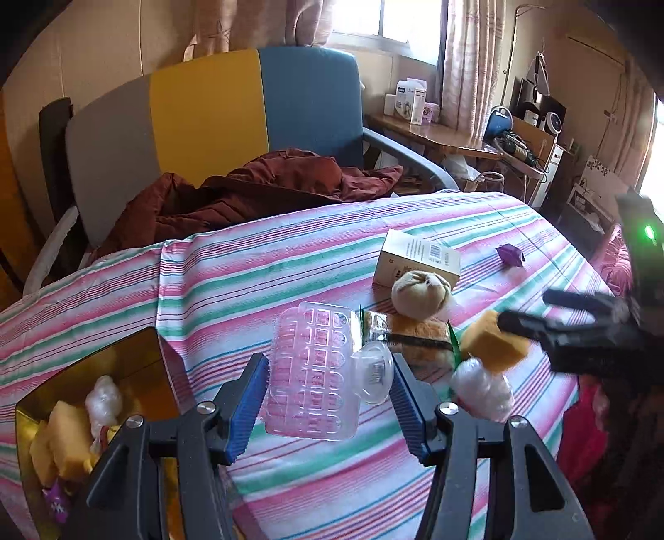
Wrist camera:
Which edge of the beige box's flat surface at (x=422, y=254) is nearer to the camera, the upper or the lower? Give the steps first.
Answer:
Normal (right, down, forward): (0.07, -0.71, -0.70)
Result: lower
